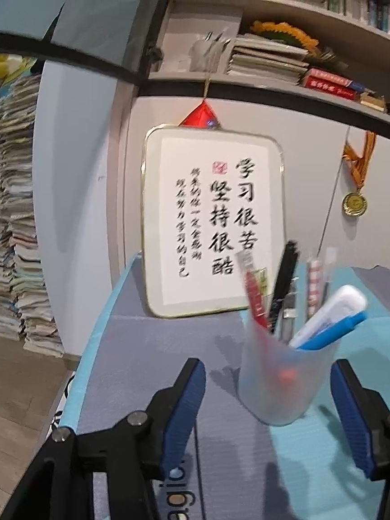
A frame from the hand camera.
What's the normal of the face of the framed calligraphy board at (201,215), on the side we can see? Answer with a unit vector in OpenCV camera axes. [0.23, 0.00, -0.97]
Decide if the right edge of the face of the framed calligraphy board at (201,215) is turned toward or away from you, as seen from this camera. Away from me.
